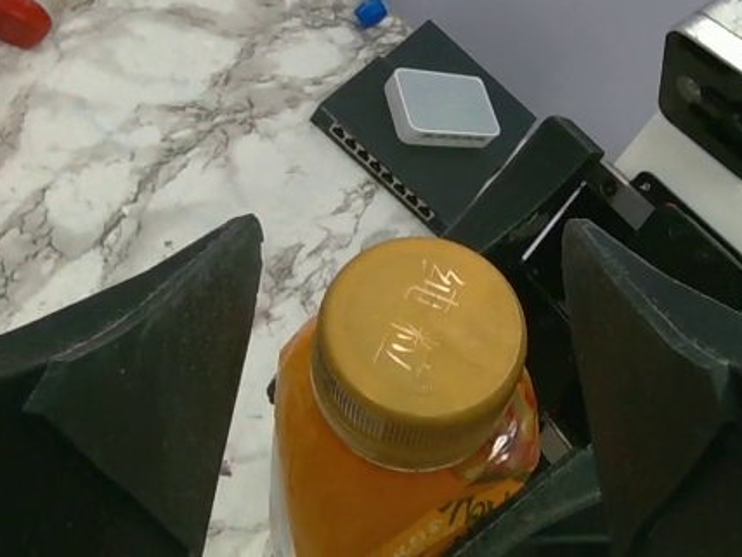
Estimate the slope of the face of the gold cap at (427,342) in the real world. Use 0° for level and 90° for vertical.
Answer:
20°.
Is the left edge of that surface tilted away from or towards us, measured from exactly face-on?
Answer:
Towards.
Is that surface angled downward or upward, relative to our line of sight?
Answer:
Up.
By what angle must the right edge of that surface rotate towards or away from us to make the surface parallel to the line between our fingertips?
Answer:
Turn it 12° towards us.
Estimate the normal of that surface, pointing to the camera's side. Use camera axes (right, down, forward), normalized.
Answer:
[0.12, -0.53, -0.84]
